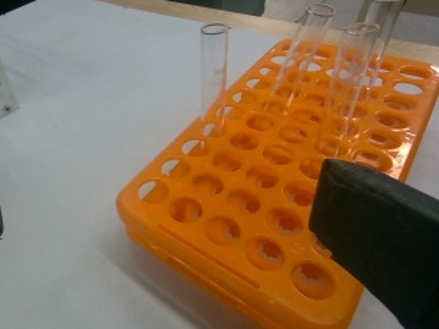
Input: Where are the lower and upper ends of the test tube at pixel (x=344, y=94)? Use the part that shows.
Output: (x=330, y=157) and (x=361, y=23)
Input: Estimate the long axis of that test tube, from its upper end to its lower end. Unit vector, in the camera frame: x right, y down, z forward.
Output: x=0.07, y=0.70, z=0.71
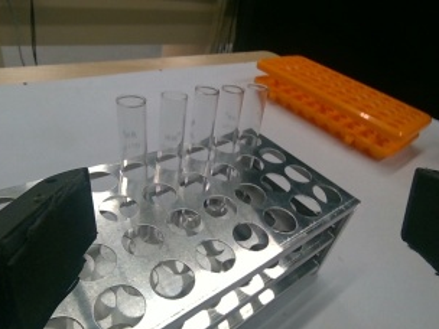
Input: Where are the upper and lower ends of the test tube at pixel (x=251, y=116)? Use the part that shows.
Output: (x=257, y=84) and (x=246, y=147)
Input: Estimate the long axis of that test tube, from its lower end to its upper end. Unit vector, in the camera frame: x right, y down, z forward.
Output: x=0.12, y=-0.88, z=-0.45
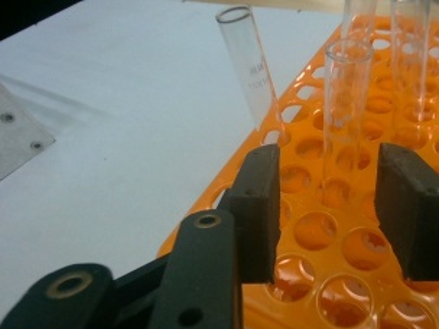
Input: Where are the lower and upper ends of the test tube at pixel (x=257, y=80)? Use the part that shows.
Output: (x=276, y=145) and (x=235, y=6)
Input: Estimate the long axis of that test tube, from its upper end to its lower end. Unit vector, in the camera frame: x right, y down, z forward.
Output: x=0.32, y=0.58, z=0.74
